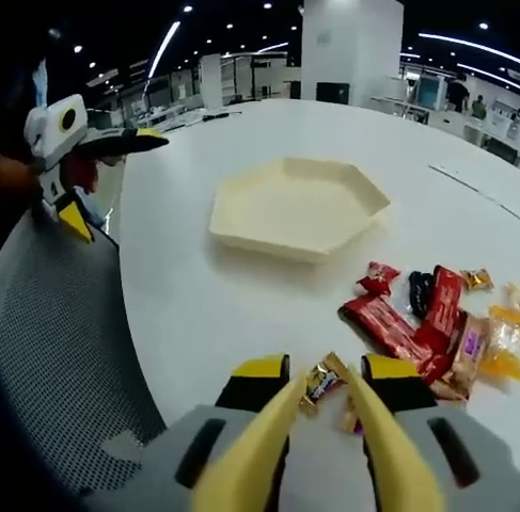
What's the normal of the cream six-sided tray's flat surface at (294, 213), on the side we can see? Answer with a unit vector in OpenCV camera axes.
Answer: [-0.18, -0.69, -0.70]
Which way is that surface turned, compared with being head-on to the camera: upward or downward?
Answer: upward
